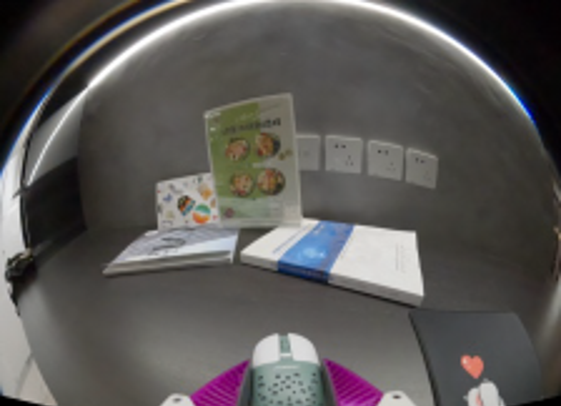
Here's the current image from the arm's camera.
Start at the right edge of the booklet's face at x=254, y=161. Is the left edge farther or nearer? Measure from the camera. Farther.
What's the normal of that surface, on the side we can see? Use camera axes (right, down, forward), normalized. (-0.24, 0.20, -0.95)
